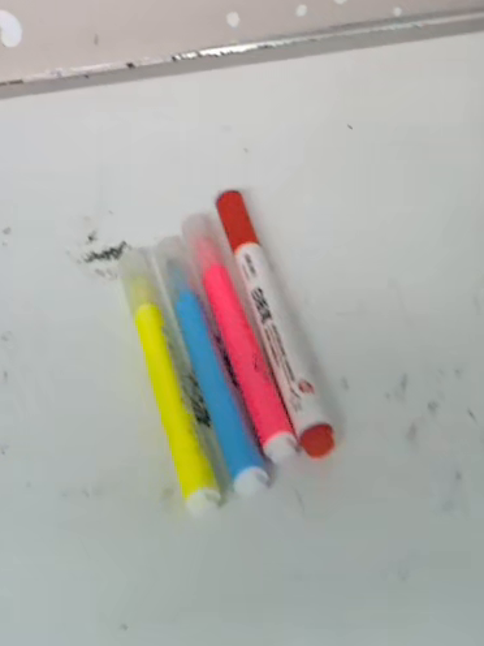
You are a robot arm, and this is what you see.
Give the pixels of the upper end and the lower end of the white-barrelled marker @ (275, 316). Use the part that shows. (226, 190) and (328, 455)
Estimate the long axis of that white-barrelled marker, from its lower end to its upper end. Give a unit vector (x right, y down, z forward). (-0.28, -0.76, 0.59)
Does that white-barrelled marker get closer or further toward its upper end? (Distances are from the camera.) Further
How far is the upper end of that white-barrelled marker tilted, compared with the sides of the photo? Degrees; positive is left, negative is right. 21
